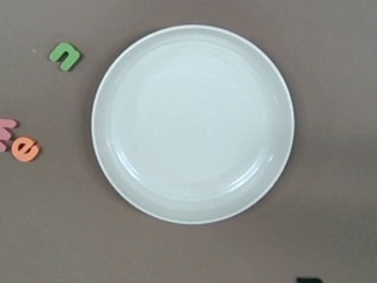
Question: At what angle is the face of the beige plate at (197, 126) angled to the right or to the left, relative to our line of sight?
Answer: Right by 2 degrees.

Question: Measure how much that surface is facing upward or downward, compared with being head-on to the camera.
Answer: Down by 13 degrees.

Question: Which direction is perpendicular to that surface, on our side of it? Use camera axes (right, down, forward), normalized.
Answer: x=0.02, y=0.25, z=-0.97

